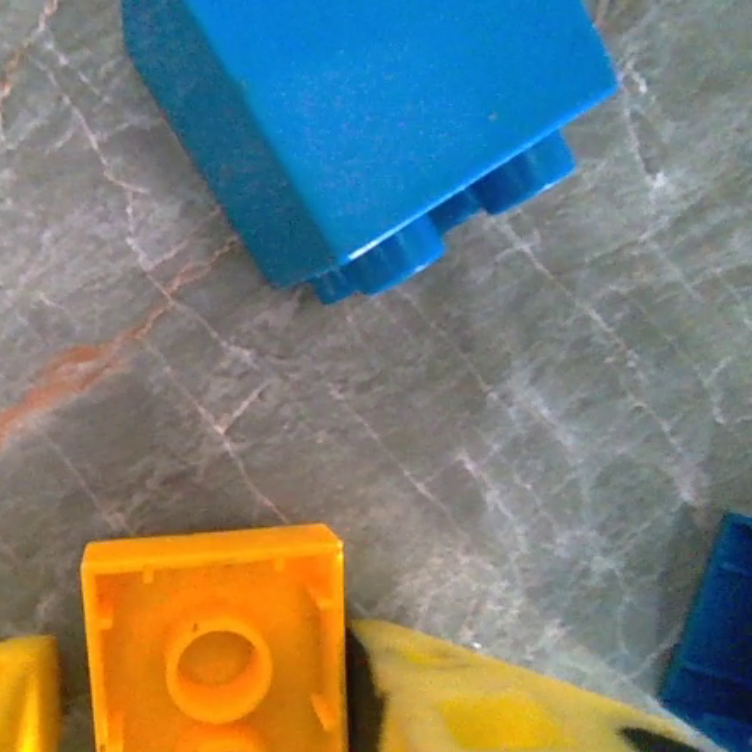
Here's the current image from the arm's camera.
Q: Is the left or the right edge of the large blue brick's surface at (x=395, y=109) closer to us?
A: Left
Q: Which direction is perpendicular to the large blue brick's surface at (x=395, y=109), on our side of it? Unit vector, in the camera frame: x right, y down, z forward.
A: x=0.34, y=0.04, z=-0.94
